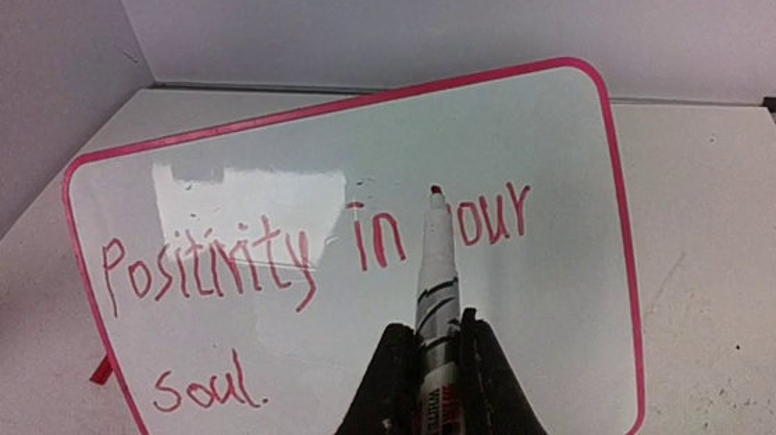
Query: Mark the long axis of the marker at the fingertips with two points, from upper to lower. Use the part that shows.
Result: <440, 186> and <438, 434>
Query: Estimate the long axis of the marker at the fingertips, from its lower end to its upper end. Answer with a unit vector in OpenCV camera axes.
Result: [0.10, -0.57, 0.82]
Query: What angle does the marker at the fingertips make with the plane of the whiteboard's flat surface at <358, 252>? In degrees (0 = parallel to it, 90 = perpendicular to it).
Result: 65 degrees
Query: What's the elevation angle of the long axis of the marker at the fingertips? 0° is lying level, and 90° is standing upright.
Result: 14 degrees
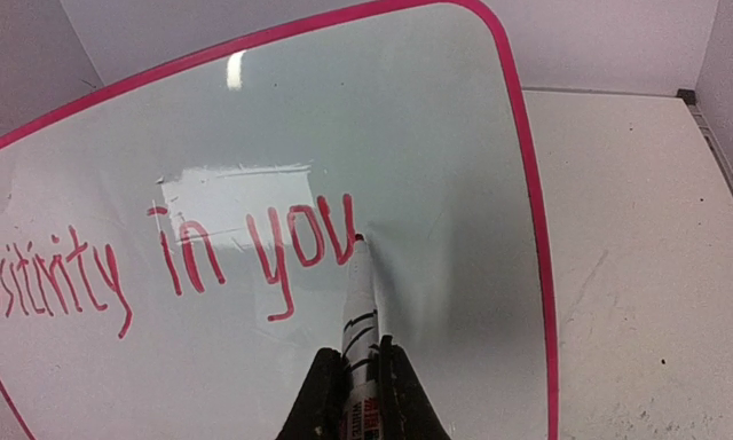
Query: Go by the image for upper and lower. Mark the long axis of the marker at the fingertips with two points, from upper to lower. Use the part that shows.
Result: <359, 234> and <364, 439>
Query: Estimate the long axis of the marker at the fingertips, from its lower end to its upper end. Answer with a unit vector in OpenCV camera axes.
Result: [-0.03, -0.39, 0.92]
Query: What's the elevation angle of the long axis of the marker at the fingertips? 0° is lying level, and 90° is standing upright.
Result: 27 degrees
